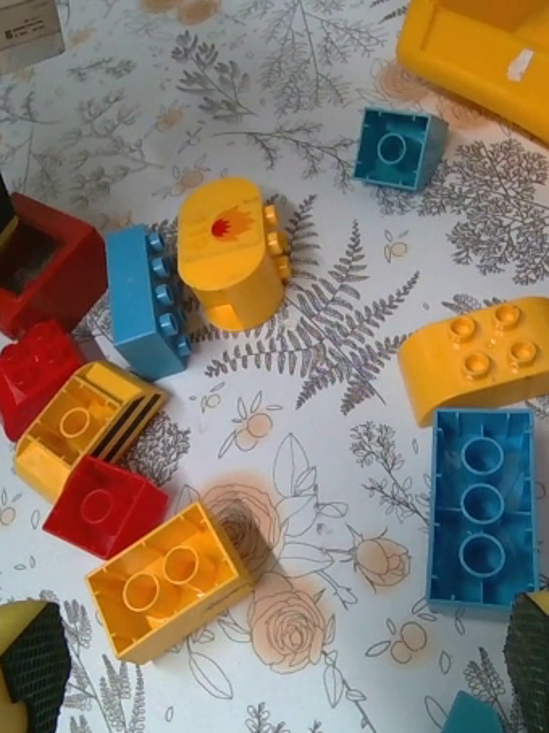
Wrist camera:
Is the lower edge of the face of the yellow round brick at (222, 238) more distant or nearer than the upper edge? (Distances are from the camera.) Nearer
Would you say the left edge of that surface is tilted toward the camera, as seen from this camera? No
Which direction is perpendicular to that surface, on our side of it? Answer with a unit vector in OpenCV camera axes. (-0.27, -0.49, -0.83)
